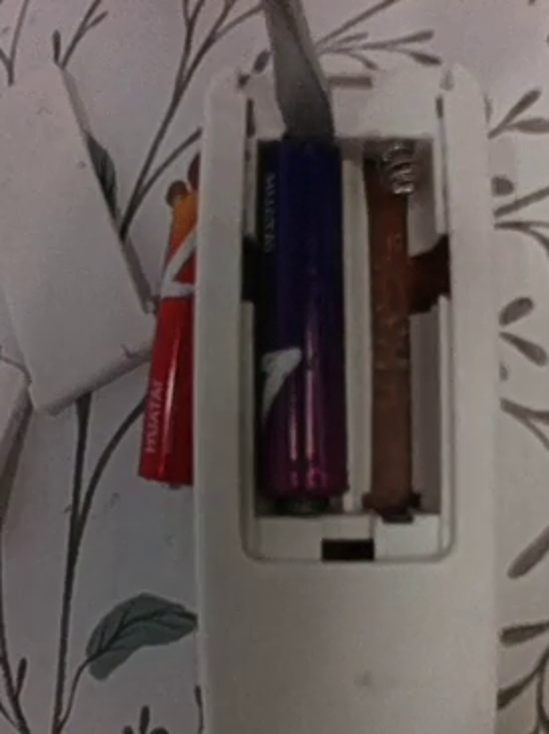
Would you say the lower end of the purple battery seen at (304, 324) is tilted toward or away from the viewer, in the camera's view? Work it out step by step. Ends: lower (305, 510); upper (304, 139)
Axis, upper to lower (right, down, forward): x=0.00, y=0.99, z=-0.12
Result: toward the viewer
